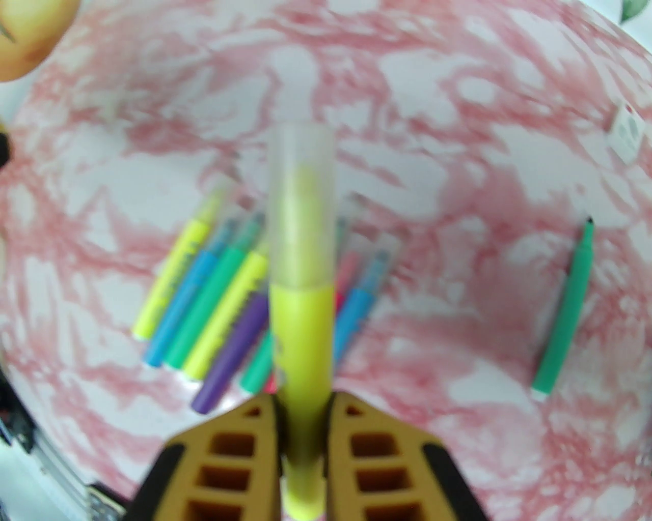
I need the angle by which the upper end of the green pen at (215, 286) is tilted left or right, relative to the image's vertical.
32 deg right.
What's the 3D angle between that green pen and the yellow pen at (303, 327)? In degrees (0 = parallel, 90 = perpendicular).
36 deg.
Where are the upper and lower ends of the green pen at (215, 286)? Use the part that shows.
(266, 207) and (169, 366)
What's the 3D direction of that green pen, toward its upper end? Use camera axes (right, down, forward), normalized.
x=0.54, y=-0.84, z=0.06
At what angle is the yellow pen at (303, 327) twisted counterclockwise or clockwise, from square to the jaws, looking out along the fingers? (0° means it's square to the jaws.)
0 deg.
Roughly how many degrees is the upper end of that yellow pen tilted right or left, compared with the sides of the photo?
1 deg left.
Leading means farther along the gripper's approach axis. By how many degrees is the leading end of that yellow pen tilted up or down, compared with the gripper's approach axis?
73 deg up.
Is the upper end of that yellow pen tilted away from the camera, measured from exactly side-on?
No.
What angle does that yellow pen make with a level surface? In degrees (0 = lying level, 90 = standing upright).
20 deg.
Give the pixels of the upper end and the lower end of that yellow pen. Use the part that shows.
(301, 123) and (306, 520)
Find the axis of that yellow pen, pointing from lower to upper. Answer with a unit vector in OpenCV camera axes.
x=0.00, y=-0.98, z=-0.22
